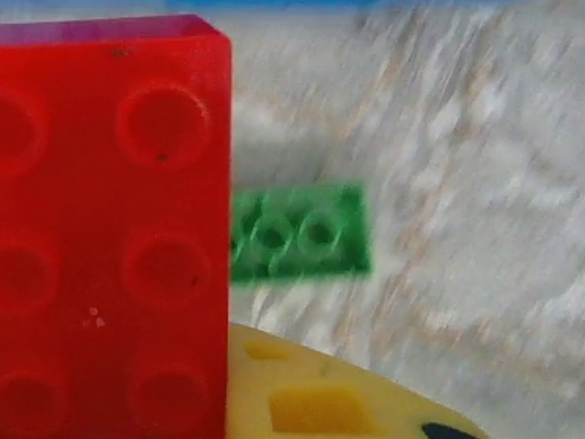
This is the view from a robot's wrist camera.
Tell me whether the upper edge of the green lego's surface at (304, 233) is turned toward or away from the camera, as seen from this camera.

toward the camera

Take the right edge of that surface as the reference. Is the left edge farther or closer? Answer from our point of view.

closer

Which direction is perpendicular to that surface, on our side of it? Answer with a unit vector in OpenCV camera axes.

(0.14, 0.17, -0.98)

